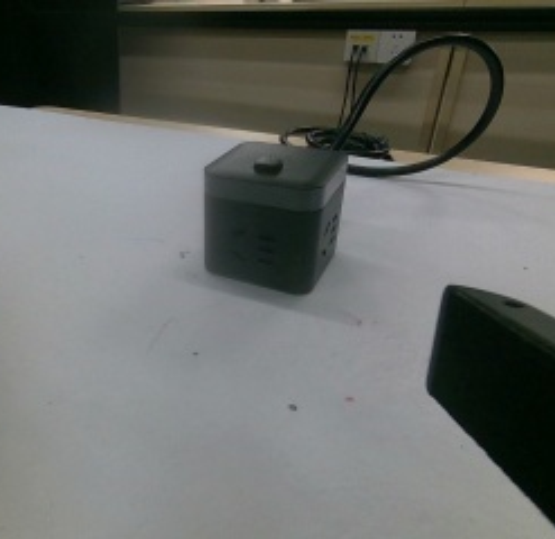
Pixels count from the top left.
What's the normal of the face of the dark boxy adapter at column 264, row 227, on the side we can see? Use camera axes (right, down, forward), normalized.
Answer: [-0.31, 0.46, -0.84]
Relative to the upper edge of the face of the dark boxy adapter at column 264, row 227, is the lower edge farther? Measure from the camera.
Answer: Yes.
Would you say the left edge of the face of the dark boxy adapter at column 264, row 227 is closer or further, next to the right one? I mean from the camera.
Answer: Further.
